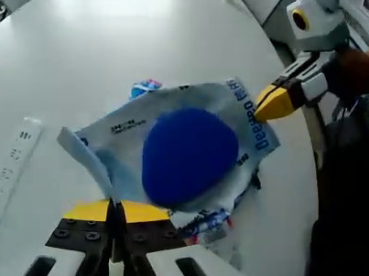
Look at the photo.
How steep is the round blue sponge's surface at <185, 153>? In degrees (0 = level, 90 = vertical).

24°

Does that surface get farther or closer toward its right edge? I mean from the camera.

Farther

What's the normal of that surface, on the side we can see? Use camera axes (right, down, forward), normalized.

[0.44, -0.17, -0.88]

